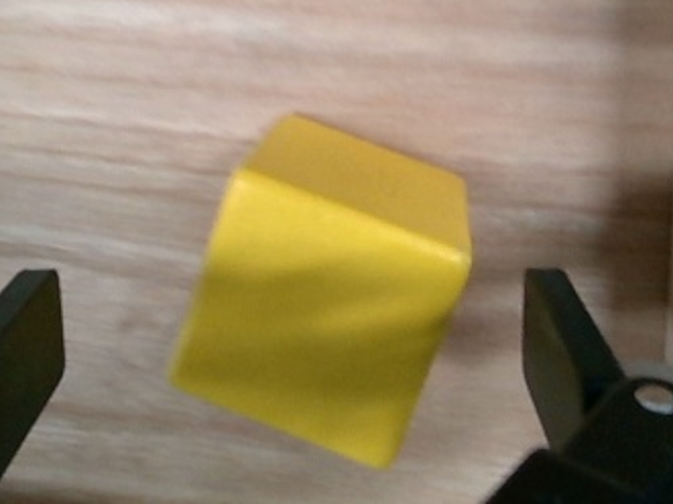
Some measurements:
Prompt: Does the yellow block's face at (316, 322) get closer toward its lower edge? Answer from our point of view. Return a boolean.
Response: false

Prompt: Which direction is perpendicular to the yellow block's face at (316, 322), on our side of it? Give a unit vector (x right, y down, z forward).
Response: [-0.12, 0.42, -0.90]

